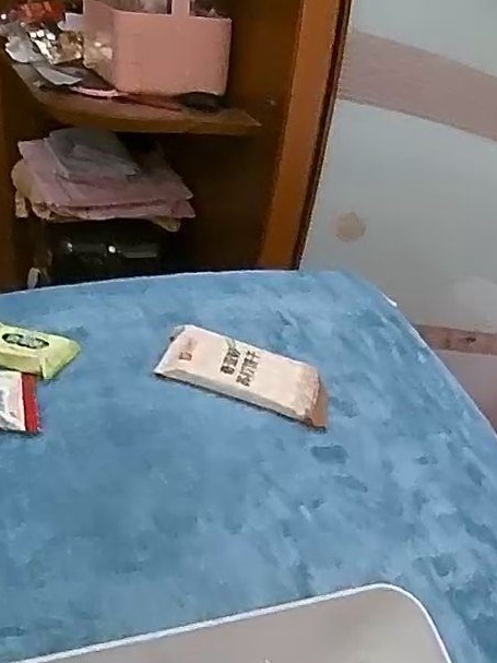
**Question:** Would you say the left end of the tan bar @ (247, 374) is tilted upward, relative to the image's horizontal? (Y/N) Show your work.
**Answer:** Ends: left (161, 344); right (331, 407)
Result: Y

